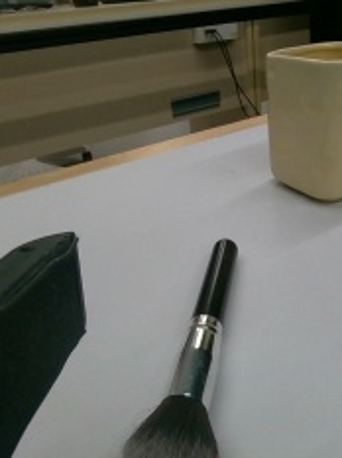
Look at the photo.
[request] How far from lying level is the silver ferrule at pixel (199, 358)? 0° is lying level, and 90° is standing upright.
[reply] 1 deg.
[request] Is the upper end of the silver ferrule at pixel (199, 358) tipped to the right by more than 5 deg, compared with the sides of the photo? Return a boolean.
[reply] True
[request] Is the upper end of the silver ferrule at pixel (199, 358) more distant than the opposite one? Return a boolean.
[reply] True
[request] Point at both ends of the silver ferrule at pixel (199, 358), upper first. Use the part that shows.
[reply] (209, 316) and (189, 402)
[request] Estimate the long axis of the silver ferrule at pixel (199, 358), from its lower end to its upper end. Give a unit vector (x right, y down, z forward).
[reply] (0.24, -0.49, 0.84)
